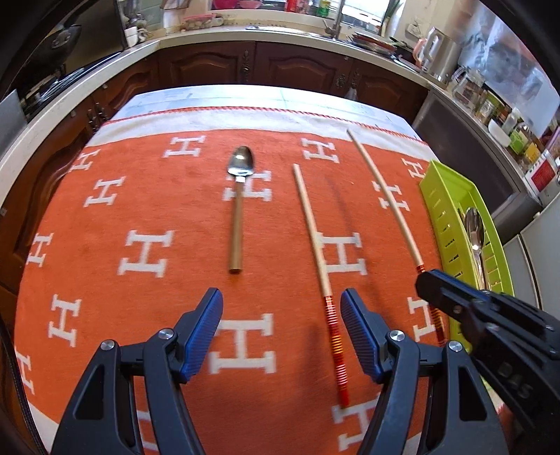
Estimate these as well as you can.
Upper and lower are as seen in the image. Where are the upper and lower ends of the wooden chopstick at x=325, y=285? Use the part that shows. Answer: x=295, y=163 and x=345, y=407
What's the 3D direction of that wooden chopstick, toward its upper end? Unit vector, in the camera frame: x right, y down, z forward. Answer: x=-0.13, y=-0.84, z=0.53
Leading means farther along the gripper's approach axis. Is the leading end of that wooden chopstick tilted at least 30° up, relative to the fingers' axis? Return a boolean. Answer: true
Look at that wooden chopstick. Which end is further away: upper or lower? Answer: the upper end
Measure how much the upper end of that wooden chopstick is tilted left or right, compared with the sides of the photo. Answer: left by 12°
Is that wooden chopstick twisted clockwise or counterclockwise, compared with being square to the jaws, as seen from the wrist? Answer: counterclockwise
